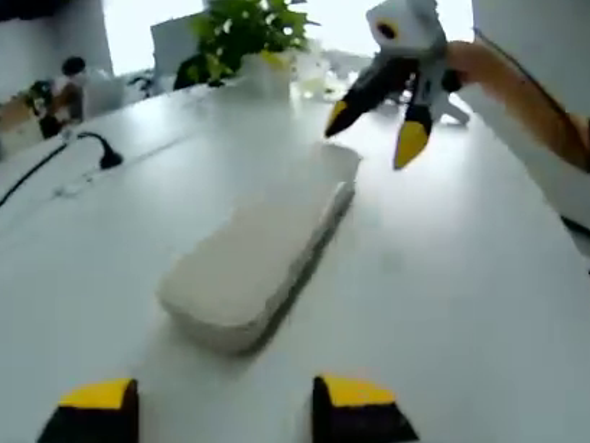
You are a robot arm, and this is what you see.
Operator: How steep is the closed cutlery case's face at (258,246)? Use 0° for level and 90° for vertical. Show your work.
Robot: Normal (right, down, forward): (0.06, -0.84, -0.54)
Up: (0.01, -0.85, -0.53)
Result: 3 degrees
